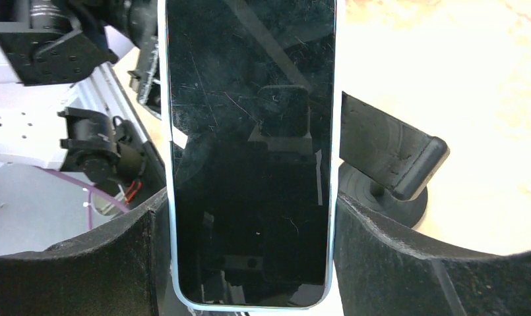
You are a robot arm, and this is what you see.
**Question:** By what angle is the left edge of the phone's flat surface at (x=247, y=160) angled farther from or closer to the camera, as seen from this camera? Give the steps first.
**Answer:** Normal (right, down, forward): (-0.02, 0.15, -0.99)
Result: 5 degrees farther from the camera

